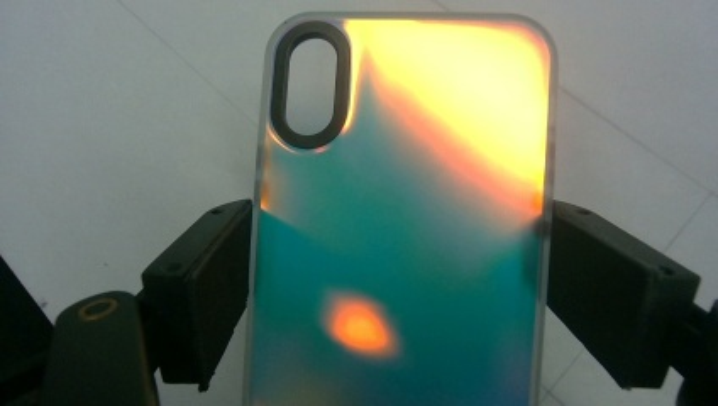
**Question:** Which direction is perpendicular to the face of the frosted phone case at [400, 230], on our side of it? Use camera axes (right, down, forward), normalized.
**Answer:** x=-0.06, y=0.00, z=-1.00

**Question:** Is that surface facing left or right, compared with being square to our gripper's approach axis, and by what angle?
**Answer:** 4° left.

